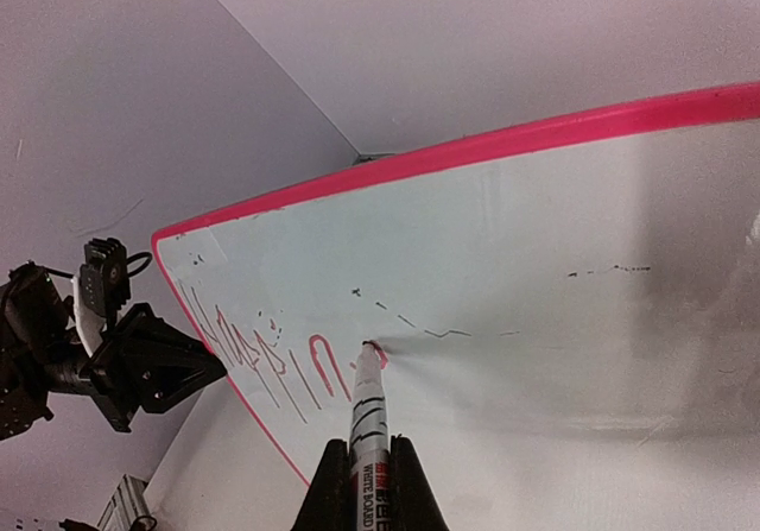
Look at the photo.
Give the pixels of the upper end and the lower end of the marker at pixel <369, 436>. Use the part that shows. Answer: <367, 341> and <372, 530>
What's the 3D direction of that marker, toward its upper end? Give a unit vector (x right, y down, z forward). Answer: [-0.04, -0.23, 0.97]
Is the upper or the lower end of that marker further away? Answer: Upper
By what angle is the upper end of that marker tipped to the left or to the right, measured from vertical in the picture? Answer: Left by 2°
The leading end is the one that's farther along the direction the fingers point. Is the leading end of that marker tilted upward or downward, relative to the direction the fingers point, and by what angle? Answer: Down by 16°
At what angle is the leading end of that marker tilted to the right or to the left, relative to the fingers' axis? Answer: Left by 1°
